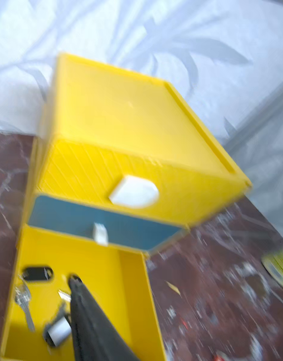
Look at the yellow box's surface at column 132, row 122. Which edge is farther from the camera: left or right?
right
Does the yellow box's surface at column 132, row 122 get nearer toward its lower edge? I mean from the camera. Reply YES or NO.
YES
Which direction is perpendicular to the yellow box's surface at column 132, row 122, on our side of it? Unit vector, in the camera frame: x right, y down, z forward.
(0.54, -0.65, -0.54)
